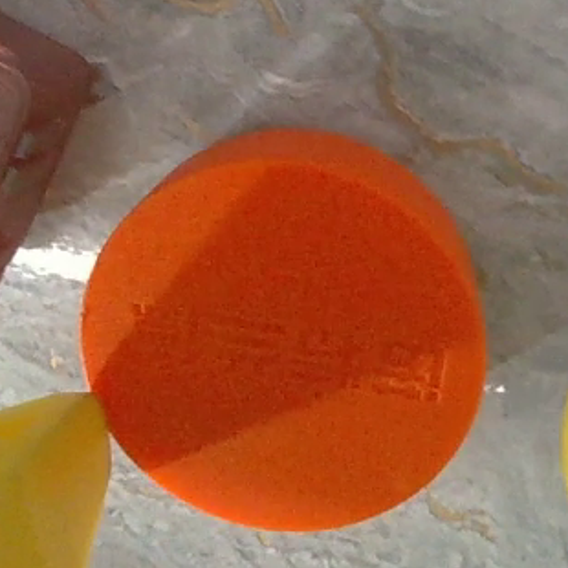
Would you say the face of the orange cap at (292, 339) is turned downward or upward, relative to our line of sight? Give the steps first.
Normal (right, down, forward): (-0.17, 0.39, -0.91)
Result: Downward

